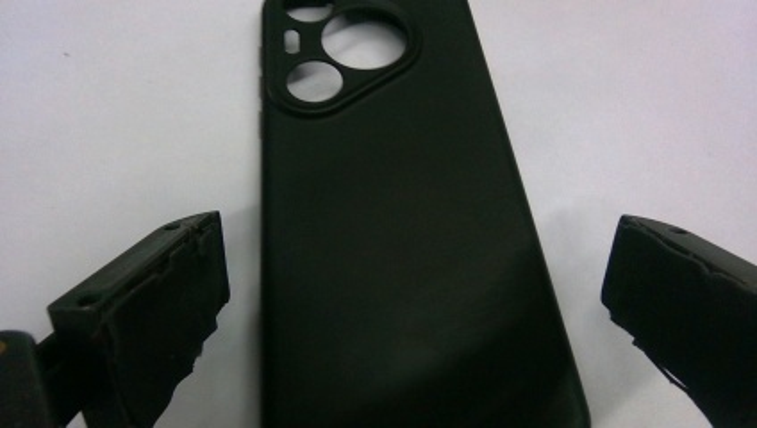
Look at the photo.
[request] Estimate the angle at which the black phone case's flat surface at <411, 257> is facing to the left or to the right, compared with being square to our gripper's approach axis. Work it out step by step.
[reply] Normal (right, down, forward): (0.05, -0.39, -0.92)
Fingers: (0.00, -0.30, 0.95)
Result: Right by 4 deg.
